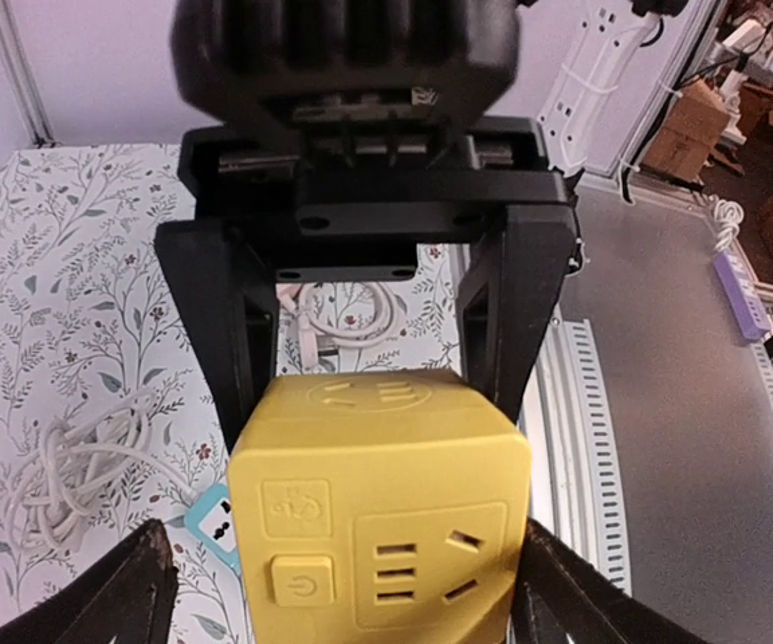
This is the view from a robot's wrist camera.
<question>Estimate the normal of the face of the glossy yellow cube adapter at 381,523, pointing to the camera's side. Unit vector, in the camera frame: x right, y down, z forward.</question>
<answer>(0.12, 0.11, -0.99)</answer>
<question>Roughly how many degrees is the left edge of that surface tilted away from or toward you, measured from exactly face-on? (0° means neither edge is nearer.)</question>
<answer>toward me by 7 degrees</answer>
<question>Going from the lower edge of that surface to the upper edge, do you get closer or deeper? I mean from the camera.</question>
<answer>closer</answer>
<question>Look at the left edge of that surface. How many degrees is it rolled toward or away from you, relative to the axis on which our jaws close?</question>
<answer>toward me by 1 degree</answer>
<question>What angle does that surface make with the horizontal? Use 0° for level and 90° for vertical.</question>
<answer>39 degrees</answer>
